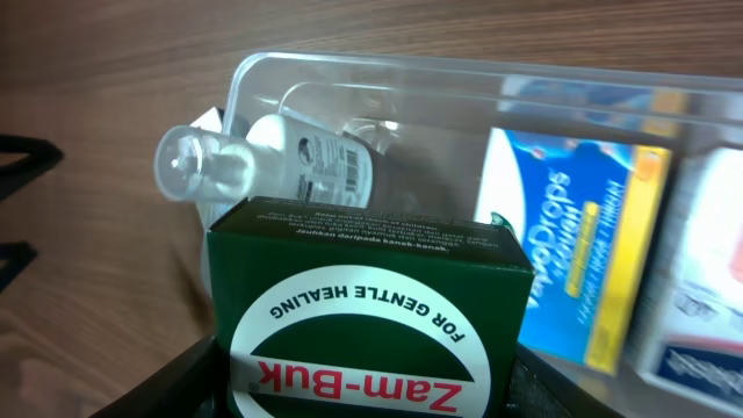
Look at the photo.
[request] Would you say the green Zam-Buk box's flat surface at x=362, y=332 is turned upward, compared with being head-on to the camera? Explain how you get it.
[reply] Normal (right, down, forward): (-0.05, 0.28, -0.96)
Result: no
